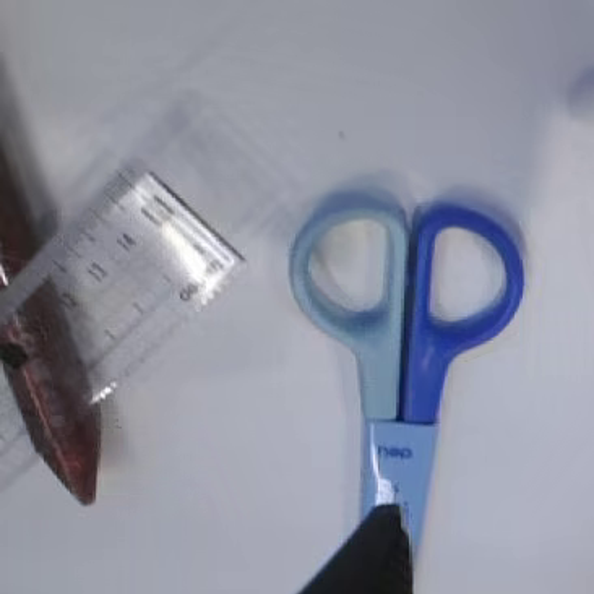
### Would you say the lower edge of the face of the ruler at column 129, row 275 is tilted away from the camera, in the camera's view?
yes

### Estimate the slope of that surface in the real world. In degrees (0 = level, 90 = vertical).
2°

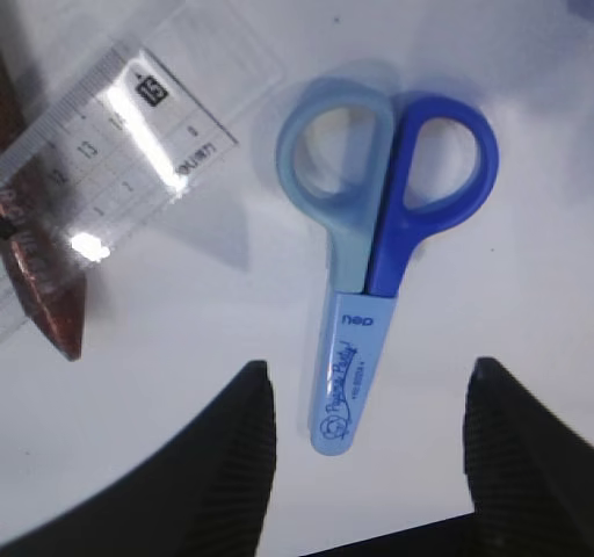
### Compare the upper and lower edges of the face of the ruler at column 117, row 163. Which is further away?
the lower edge

